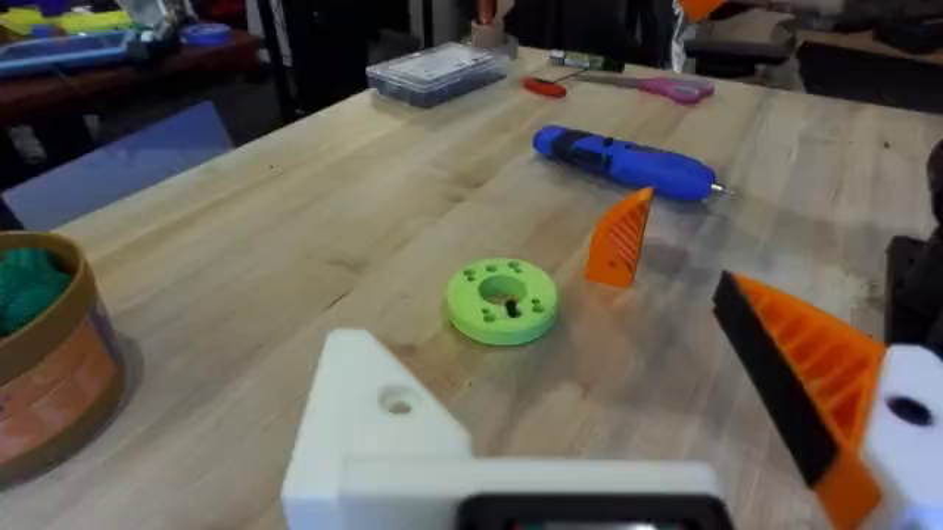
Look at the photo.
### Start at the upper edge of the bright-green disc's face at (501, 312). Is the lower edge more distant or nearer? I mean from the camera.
nearer

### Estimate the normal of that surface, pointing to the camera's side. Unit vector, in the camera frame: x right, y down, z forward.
(-0.02, -0.79, -0.61)

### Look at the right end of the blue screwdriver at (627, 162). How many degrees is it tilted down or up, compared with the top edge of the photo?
16 deg down

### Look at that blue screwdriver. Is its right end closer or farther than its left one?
closer

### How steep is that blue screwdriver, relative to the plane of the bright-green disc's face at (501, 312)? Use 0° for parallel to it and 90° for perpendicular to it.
1 deg

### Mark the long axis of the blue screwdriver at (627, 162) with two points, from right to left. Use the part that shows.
(728, 192) and (534, 135)

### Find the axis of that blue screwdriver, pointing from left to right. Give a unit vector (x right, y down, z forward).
(0.76, 0.37, -0.53)

